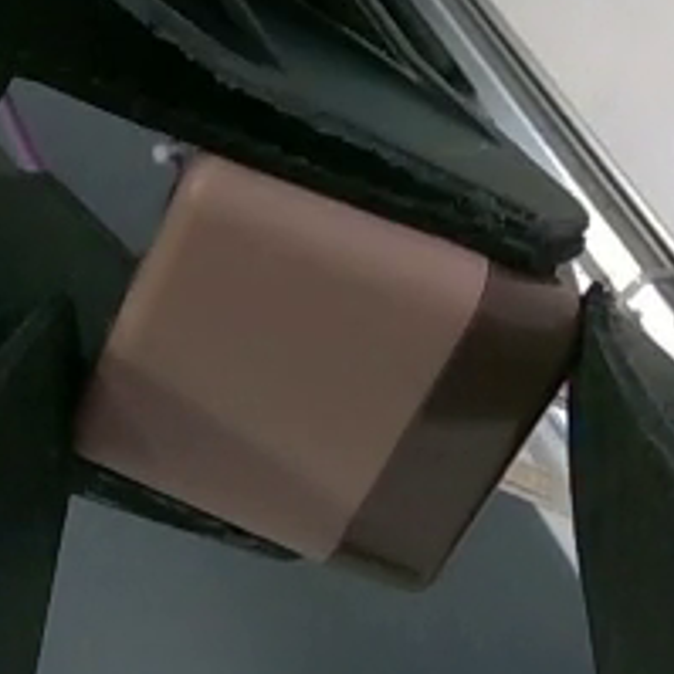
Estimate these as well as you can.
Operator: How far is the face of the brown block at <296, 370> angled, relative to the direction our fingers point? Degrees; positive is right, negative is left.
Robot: 0
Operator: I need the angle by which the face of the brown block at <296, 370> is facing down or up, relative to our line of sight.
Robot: Down by 31 deg
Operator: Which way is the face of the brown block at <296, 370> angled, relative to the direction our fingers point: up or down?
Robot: Up
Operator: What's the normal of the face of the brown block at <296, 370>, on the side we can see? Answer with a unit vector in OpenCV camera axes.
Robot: (-0.03, 0.49, -0.87)
